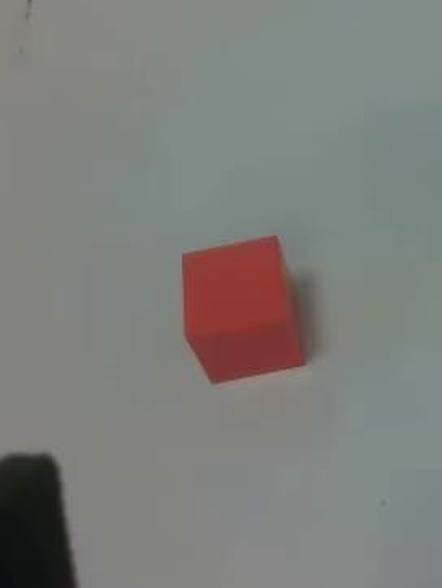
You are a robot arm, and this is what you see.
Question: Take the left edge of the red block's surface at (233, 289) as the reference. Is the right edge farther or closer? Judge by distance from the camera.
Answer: closer

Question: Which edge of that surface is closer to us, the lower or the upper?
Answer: the lower edge

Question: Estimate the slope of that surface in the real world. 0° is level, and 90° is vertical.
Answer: 7 deg

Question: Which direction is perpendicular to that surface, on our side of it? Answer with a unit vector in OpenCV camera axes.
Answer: x=-0.23, y=-0.48, z=-0.85

